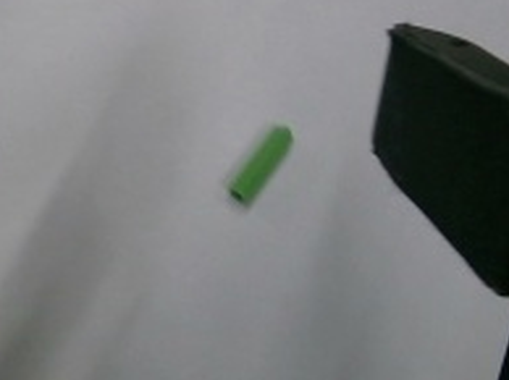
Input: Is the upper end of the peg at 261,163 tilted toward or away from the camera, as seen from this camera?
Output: away
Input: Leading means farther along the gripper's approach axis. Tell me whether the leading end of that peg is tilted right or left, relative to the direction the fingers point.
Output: right
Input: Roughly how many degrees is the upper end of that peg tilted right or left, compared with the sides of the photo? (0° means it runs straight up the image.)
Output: 37° right
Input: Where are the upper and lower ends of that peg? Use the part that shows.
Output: 289,127 and 234,200
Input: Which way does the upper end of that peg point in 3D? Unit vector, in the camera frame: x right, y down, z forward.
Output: (0.53, -0.71, 0.47)
